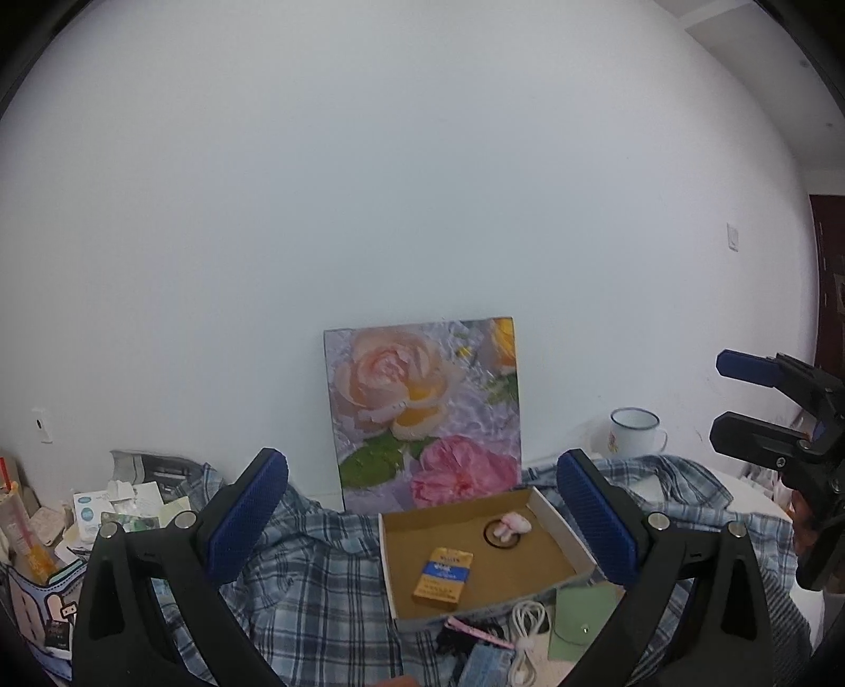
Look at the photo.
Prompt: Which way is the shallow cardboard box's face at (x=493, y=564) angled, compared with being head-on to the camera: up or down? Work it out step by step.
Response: Normal (right, down, forward): [-0.02, -0.98, -0.21]
Result: Up.

